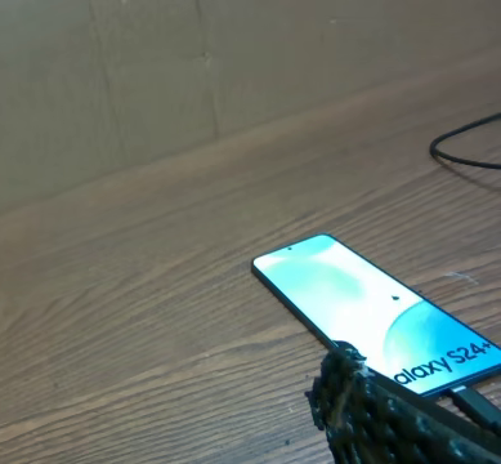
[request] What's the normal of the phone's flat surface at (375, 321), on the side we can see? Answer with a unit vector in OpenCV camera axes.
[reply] [-0.11, -0.82, -0.56]
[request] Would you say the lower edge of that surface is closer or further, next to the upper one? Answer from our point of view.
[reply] Closer.
